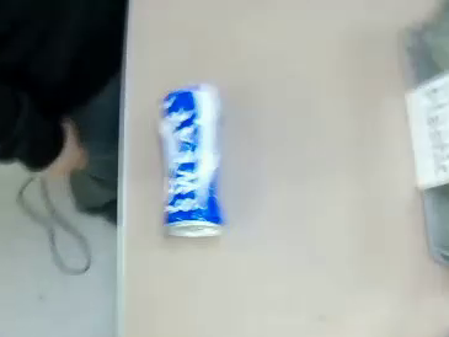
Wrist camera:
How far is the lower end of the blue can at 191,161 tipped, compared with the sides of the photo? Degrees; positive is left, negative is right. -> -1
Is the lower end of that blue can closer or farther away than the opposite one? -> Closer.
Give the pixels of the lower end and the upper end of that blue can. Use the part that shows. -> 192,236 and 189,85
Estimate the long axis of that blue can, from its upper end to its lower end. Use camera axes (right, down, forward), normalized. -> [0.03, 0.95, -0.31]
